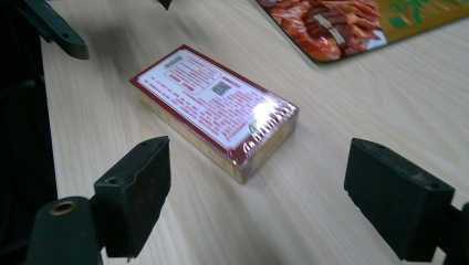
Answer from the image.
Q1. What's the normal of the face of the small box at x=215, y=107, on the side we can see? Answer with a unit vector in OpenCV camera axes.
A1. (-0.10, -0.56, -0.82)

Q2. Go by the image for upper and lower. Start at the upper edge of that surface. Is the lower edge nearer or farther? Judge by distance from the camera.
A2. Nearer.

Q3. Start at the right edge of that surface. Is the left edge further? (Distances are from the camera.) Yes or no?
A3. Yes.

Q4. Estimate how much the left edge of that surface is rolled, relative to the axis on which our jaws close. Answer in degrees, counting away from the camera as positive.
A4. 6

